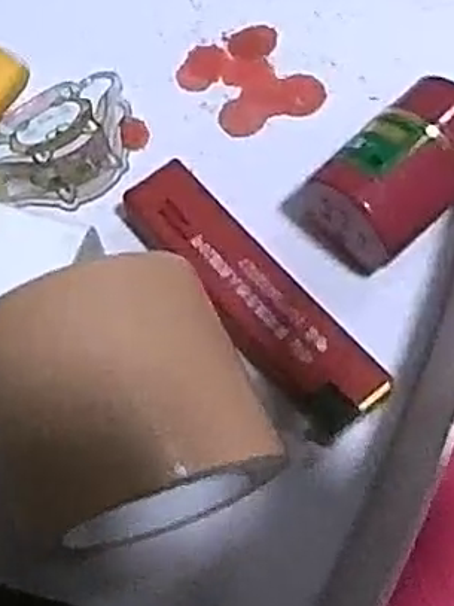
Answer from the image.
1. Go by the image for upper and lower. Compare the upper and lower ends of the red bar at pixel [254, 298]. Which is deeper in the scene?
the upper end
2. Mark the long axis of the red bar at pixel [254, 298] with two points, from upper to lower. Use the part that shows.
[147, 174] and [362, 418]
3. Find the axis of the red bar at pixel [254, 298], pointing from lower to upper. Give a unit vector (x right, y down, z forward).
x=-0.61, y=-0.74, z=0.30
